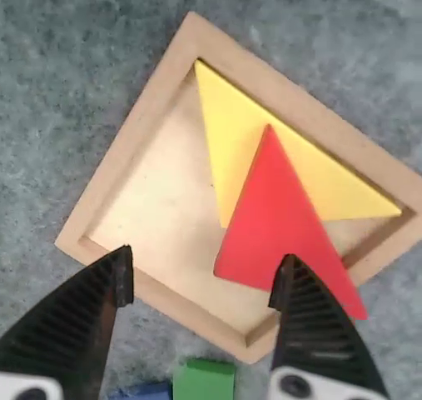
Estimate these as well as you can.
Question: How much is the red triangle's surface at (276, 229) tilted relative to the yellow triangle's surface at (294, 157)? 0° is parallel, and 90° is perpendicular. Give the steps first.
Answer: Normal (right, down, forward): [-0.10, 0.45, -0.89]
Other normal: [-0.07, 0.46, -0.89]
Result: 2 degrees

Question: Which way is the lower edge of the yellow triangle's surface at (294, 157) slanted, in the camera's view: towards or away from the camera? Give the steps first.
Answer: Normal (right, down, forward): [-0.07, 0.46, -0.89]
Result: away

